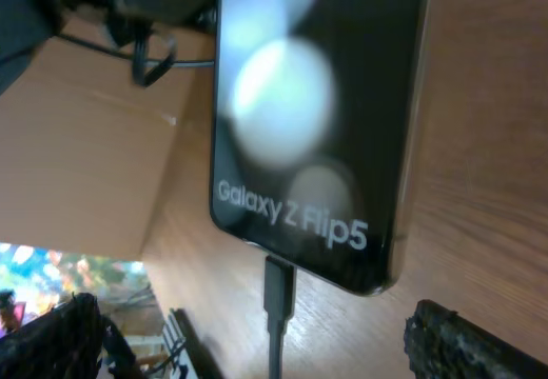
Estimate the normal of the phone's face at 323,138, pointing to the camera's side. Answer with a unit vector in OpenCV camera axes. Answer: [-0.70, 0.08, -0.71]
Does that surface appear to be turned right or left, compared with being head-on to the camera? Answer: Left
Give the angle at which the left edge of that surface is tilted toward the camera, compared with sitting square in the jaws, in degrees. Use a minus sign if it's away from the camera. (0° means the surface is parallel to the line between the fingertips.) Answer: -47
